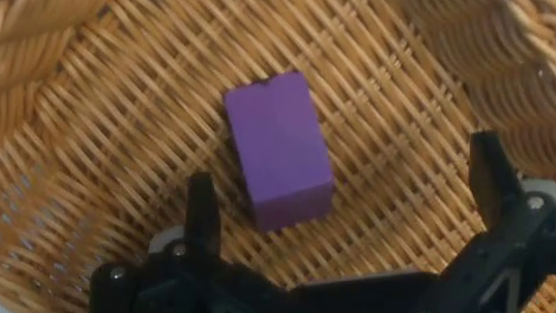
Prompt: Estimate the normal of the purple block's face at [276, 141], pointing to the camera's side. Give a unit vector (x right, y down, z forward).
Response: x=0.00, y=-0.25, z=-0.97

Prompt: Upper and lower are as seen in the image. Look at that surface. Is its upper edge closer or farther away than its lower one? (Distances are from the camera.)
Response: Farther away

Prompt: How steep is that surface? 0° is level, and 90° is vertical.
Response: 38°

